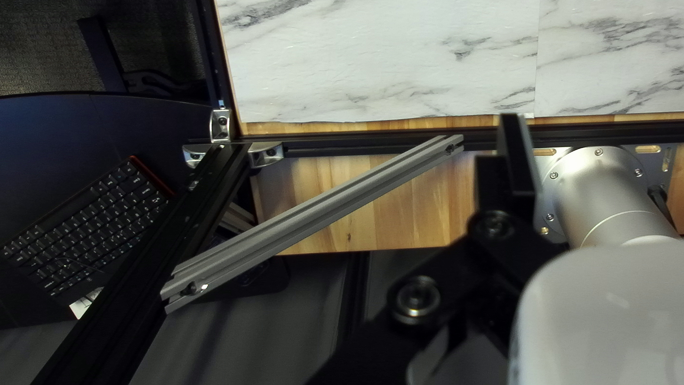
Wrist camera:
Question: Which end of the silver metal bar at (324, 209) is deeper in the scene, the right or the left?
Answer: Right

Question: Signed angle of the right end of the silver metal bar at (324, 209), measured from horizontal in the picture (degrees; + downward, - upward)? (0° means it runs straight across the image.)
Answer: -28

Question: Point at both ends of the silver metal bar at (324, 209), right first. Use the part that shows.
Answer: (462, 135) and (158, 297)

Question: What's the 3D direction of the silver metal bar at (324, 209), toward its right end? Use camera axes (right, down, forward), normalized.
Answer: x=0.80, y=-0.41, z=0.43

